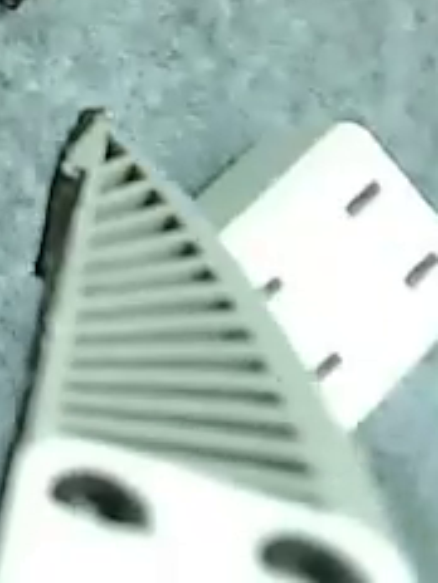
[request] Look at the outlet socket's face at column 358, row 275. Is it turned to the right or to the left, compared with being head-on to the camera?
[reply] To the right
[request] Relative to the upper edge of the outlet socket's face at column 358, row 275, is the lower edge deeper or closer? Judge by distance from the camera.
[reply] Deeper
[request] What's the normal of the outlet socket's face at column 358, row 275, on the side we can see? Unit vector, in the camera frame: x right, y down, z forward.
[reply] (0.69, 0.12, -0.72)
